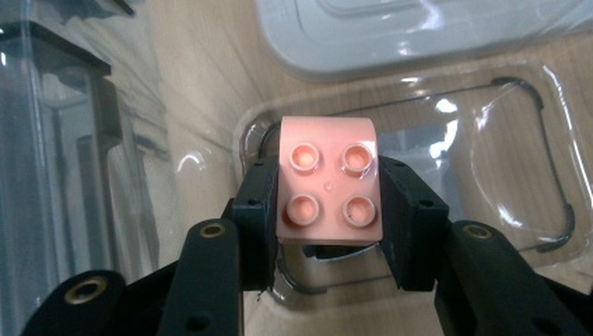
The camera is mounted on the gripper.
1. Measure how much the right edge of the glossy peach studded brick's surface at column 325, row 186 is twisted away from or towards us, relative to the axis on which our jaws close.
2° towards us
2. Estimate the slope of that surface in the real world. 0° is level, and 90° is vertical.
9°
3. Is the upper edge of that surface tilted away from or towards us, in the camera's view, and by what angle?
11° away from us
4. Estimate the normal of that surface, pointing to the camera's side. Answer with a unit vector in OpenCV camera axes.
[-0.02, -0.25, -0.97]
